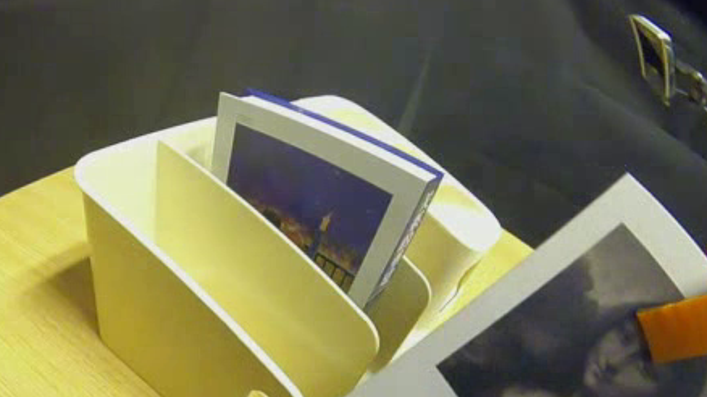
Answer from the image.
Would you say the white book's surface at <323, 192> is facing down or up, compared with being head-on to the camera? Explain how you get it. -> Normal (right, down, forward): x=-0.47, y=0.25, z=-0.84
Result: Down
